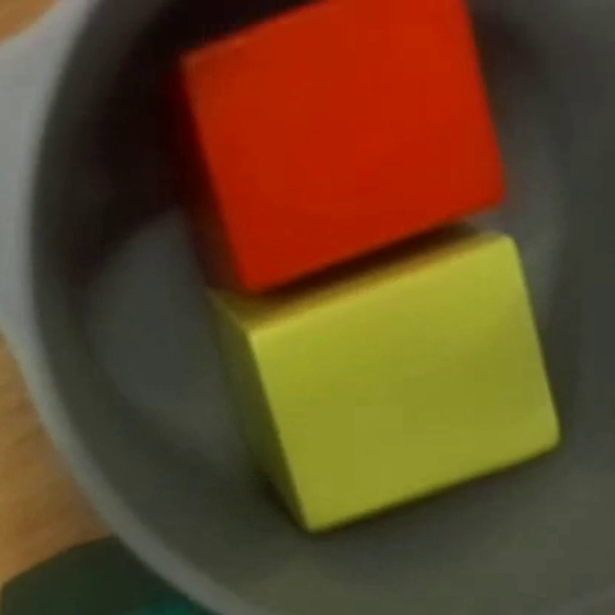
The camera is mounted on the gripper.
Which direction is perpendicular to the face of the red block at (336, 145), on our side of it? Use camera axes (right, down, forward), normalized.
[0.19, 0.07, -0.98]
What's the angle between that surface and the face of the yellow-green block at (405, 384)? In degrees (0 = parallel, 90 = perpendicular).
4°.
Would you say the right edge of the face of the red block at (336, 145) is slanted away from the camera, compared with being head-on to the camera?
Yes.
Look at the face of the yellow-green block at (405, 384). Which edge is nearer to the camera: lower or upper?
Upper.
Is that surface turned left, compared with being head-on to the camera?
No.
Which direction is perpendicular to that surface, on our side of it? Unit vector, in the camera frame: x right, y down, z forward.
[0.22, 0.13, -0.97]
